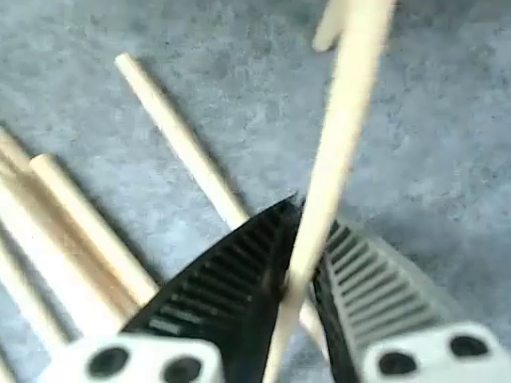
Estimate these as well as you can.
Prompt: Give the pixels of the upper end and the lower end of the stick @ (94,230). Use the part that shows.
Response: (36,157) and (149,300)

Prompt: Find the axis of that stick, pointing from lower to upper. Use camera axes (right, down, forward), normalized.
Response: [-0.57, -0.81, -0.16]

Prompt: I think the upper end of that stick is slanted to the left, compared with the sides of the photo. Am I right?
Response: yes

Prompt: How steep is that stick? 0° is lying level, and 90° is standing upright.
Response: 1°

